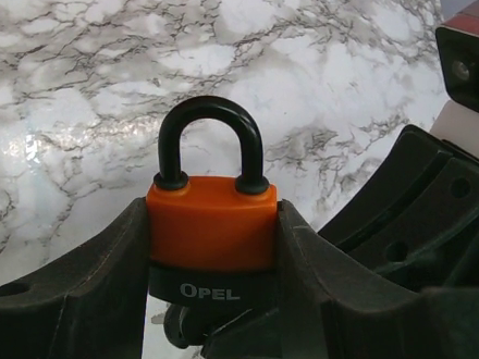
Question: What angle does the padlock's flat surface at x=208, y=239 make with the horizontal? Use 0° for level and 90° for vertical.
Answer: 44 degrees

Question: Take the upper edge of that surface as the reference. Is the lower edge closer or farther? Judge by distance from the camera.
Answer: Farther

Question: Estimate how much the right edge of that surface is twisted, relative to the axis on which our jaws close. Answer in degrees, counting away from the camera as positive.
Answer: -3

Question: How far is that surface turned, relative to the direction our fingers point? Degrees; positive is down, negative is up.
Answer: -40

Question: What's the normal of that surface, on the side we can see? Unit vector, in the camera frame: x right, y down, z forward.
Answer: x=-0.05, y=0.22, z=-0.98

